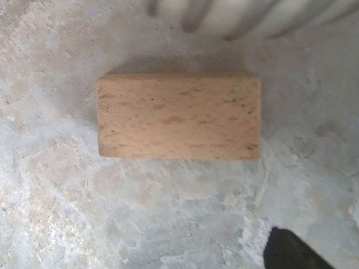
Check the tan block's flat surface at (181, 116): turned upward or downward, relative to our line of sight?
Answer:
downward
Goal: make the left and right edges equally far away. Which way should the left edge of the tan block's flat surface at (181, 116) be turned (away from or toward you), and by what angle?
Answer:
turn it away from me by 2 degrees
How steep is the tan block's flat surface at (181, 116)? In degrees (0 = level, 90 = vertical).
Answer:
1 degree
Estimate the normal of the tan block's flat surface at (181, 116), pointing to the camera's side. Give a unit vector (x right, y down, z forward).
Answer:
x=0.03, y=0.28, z=-0.96
